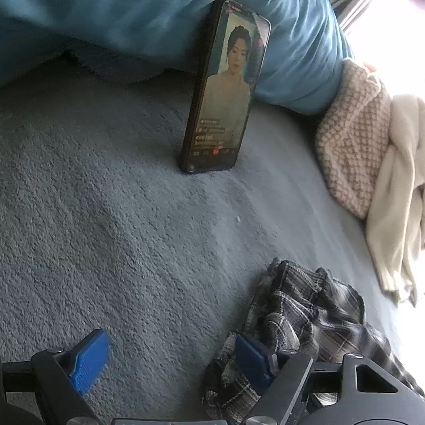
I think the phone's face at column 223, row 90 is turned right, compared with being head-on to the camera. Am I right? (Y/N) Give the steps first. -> Normal (right, down, forward): (0.72, 0.45, -0.52)
Result: Y
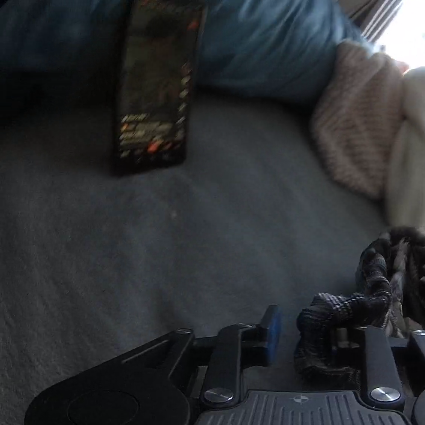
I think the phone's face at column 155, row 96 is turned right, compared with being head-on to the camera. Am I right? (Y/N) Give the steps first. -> Normal (right, down, forward): (0.61, 0.32, -0.72)
Result: Y
